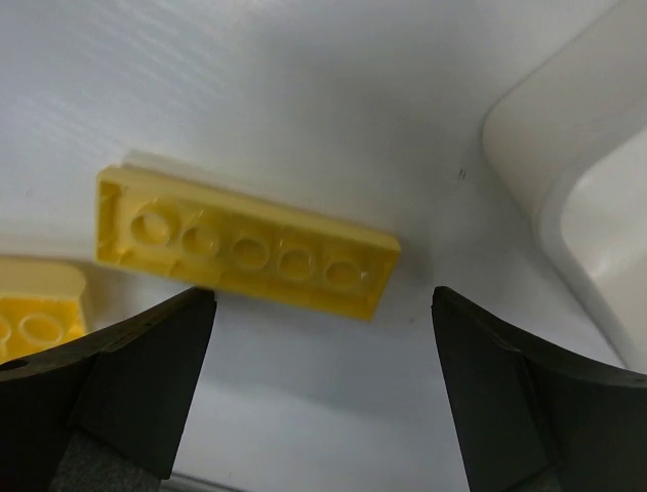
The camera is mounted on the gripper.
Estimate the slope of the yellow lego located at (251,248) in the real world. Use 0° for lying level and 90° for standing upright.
1 deg
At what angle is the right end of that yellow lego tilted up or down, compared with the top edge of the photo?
down by 14 deg
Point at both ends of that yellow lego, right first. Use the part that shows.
(392,283) and (89,208)
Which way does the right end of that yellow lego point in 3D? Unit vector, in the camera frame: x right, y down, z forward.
(0.96, 0.25, 0.16)
